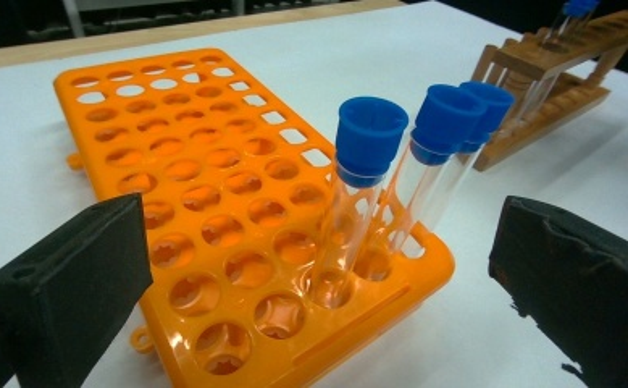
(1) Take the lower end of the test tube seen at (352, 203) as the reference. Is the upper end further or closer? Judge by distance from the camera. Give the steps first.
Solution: Ends: upper (380, 98); lower (325, 307)
Axis, lower to upper (right, down, forward): x=0.07, y=-0.64, z=-0.77
Result: closer
